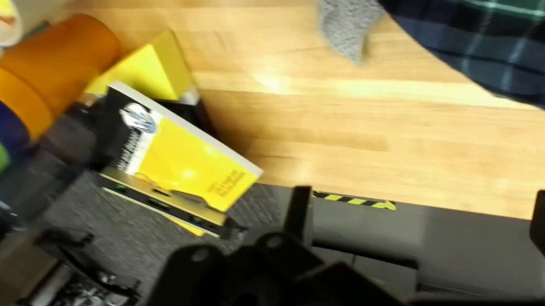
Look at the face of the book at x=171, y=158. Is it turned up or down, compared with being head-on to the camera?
Down
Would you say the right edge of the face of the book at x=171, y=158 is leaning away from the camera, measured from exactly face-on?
Nope
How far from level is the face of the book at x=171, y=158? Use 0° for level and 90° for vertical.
2°
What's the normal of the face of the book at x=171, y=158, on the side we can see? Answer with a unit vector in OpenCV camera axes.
(-0.37, 0.69, -0.62)
